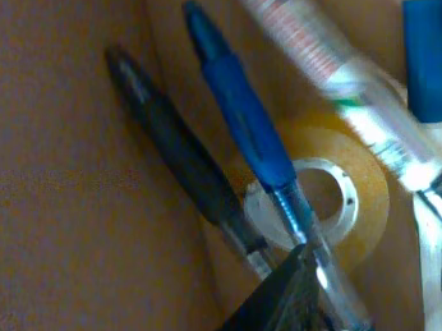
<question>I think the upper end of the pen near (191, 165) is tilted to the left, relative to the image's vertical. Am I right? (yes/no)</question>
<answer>Yes.</answer>
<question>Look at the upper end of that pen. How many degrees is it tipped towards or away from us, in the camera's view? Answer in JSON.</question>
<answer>{"direction": "towards", "degrees": 5}</answer>
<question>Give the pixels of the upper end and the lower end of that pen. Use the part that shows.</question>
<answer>(109, 47) and (268, 274)</answer>
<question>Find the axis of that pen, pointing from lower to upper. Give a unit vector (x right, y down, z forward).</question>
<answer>(-0.55, -0.83, -0.12)</answer>
